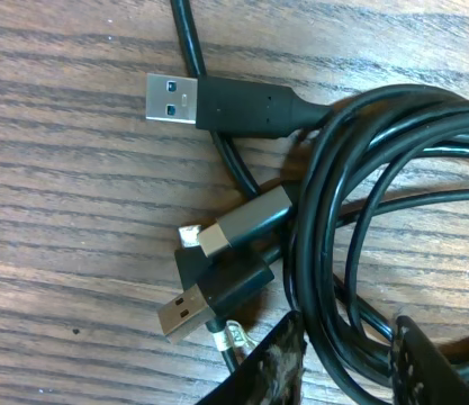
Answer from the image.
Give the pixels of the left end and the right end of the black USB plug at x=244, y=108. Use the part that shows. x=146, y=97 and x=329, y=117
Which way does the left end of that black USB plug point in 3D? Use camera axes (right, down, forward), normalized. [-1.00, -0.06, 0.08]
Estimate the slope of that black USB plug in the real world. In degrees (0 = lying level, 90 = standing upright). 2 deg
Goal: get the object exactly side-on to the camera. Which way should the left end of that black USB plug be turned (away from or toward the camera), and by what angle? Turn it 4 deg toward the camera
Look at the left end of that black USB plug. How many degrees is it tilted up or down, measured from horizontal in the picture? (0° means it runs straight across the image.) 6 deg up
